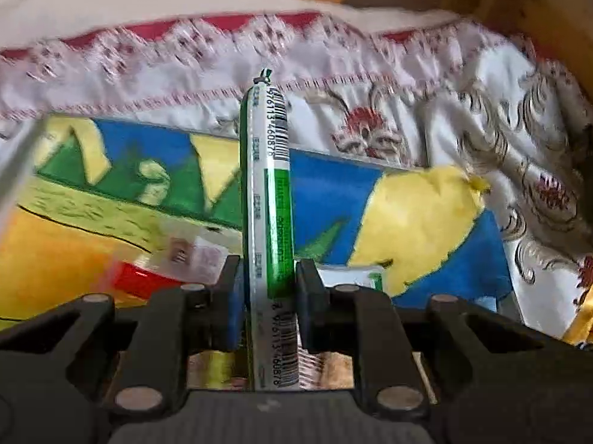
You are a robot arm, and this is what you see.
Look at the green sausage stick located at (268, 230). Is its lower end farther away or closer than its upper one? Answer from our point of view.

closer

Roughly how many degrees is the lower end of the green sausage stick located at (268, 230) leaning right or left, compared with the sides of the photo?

right by 3°

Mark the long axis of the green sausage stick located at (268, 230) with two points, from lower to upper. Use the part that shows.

(276, 390) and (261, 69)

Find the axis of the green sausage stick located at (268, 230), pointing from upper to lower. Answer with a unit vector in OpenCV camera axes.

[0.06, 0.98, -0.21]

